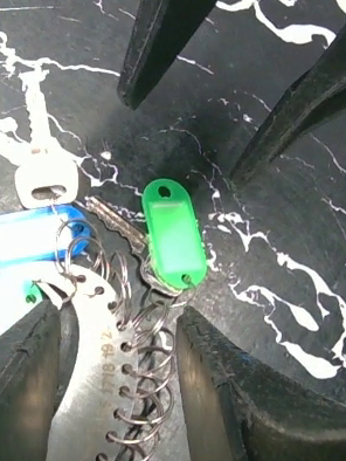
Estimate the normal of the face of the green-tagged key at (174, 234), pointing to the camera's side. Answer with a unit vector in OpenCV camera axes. (0.28, -0.40, -0.87)
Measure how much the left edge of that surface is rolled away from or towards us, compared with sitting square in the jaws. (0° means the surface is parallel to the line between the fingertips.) 11° towards
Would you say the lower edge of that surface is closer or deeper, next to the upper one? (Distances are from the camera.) Closer
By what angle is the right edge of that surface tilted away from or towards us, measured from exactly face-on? 18° away
